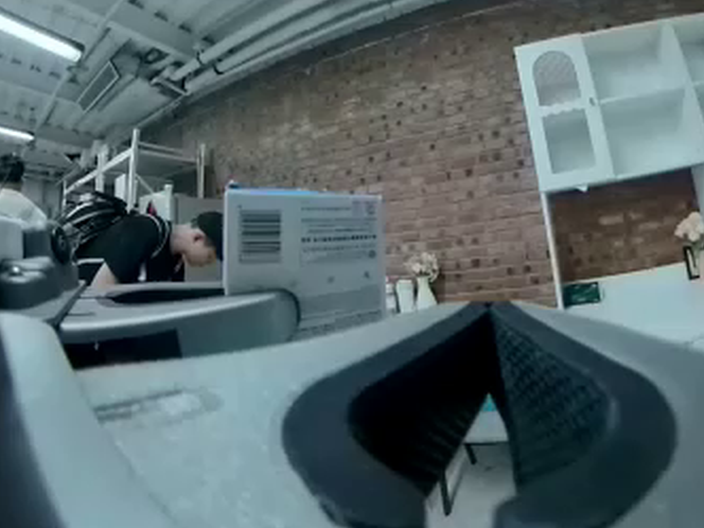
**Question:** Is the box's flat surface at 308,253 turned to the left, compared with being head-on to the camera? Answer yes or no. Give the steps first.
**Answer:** Normal (right, down, forward): x=0.38, y=0.21, z=-0.90
Result: No

